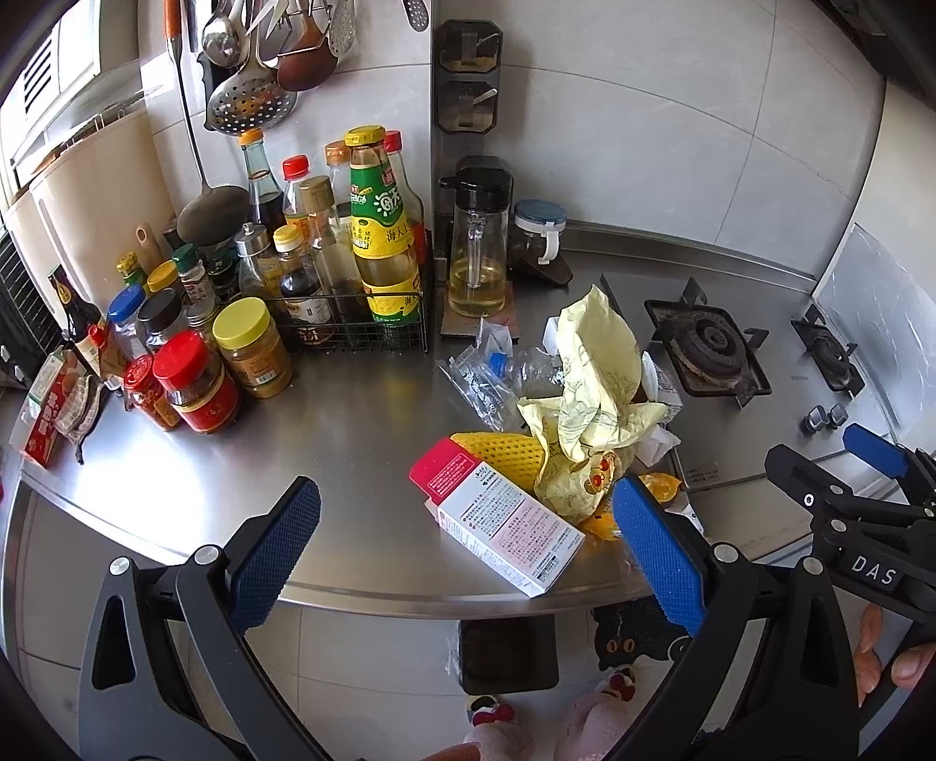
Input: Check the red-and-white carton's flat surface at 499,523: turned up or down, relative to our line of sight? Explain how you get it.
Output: Normal (right, down, forward): (0.03, -0.63, -0.78)
Result: Up
